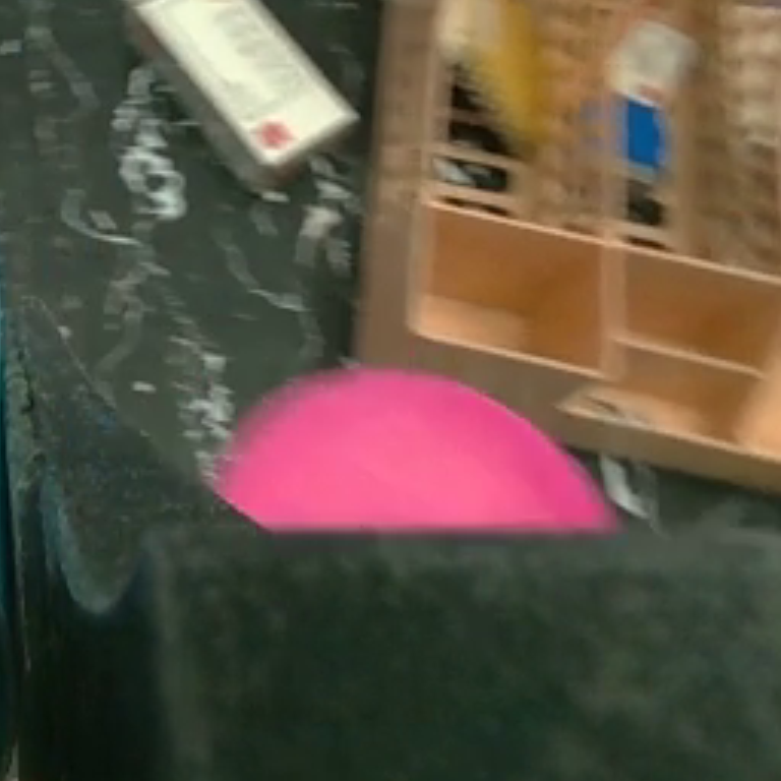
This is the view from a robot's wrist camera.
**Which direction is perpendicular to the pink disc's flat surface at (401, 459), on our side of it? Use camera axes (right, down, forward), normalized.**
[0.26, -0.29, -0.92]

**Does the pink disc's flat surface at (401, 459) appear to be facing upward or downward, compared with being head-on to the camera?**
Upward

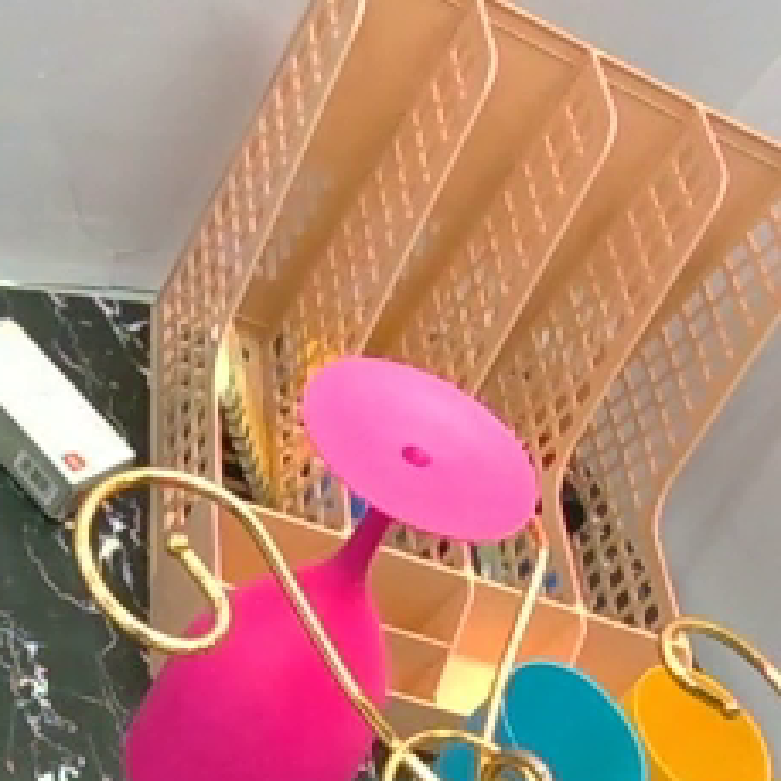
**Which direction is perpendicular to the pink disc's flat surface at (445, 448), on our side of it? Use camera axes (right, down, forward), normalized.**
[0.43, -0.74, -0.52]

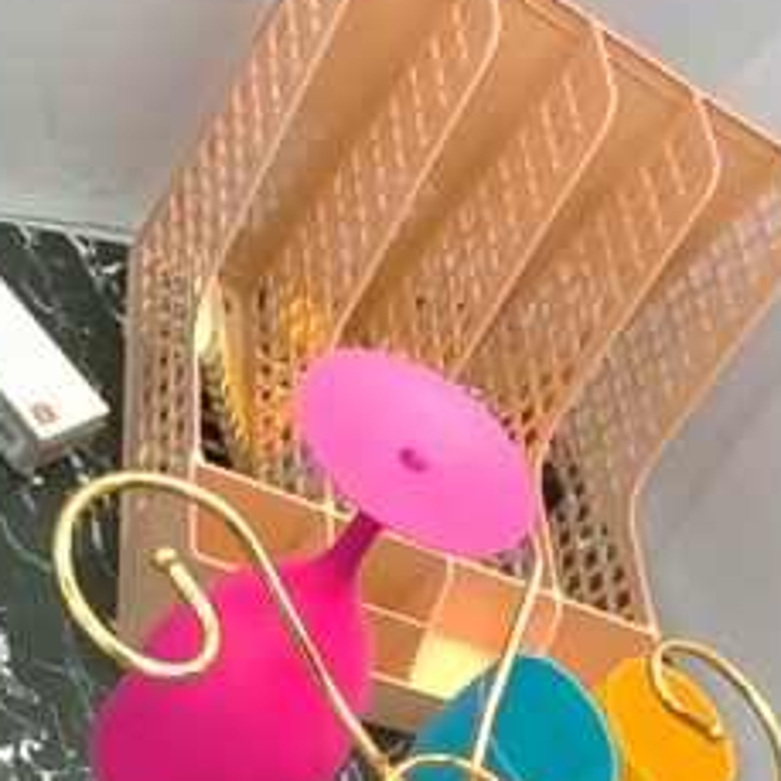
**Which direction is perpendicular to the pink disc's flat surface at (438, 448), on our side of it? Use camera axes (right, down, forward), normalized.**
[0.48, -0.68, -0.55]

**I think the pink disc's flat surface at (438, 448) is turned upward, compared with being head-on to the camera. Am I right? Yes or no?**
Yes

